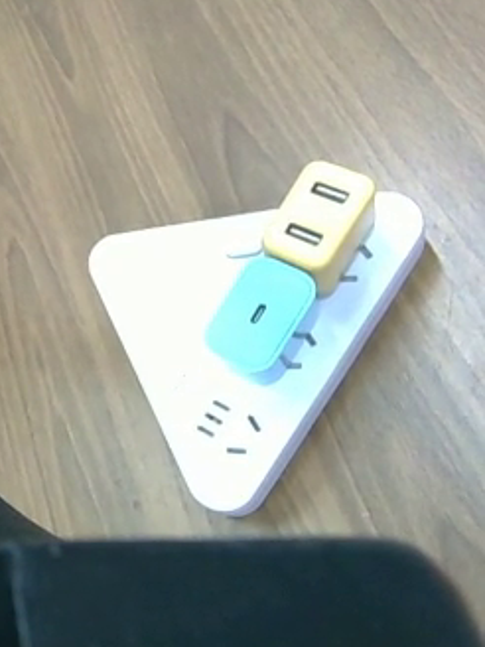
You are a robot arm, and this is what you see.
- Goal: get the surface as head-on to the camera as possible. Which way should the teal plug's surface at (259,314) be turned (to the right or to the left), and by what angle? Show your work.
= Normal (right, down, forward): x=-0.11, y=-0.19, z=-0.97
Result: turn it 6 degrees right
